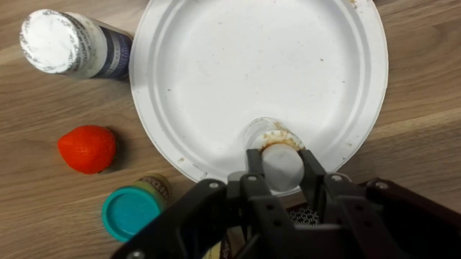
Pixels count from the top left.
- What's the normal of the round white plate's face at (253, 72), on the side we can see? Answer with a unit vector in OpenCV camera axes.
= (-0.07, 0.21, -0.98)
